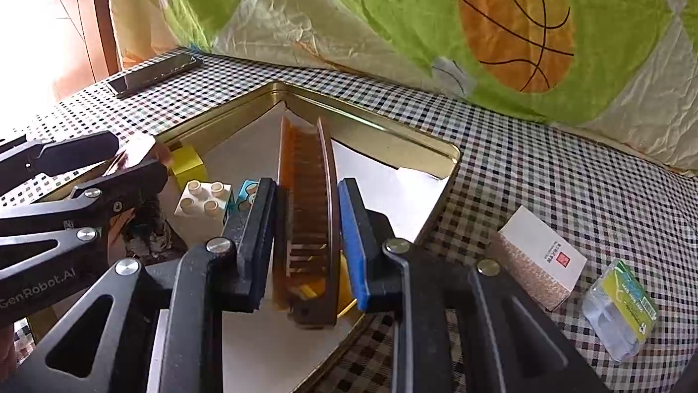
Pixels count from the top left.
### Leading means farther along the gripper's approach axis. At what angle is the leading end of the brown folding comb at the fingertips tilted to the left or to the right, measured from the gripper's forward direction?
0°

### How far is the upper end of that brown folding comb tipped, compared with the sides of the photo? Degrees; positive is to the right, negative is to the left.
0

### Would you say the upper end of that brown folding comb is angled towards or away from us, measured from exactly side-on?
Away from us

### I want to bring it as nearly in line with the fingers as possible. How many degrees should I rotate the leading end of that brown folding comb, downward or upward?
Turn it downward by 30°

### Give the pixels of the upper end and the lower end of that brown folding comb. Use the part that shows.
306,116 and 306,327

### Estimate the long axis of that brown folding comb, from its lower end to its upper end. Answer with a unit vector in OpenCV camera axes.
[-0.08, -0.88, 0.47]

